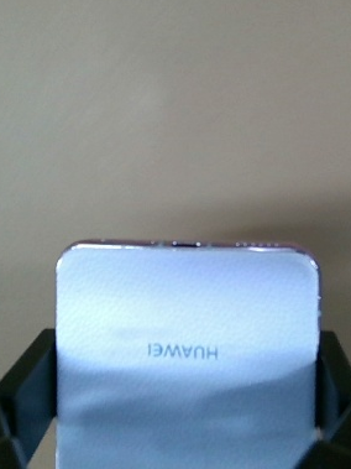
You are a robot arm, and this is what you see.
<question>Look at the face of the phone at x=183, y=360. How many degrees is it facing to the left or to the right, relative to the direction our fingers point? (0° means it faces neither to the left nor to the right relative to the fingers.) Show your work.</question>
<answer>Normal (right, down, forward): [-0.11, 0.11, -0.99]
Fingers: [0.09, -0.24, 0.97]
Result: left by 1°</answer>
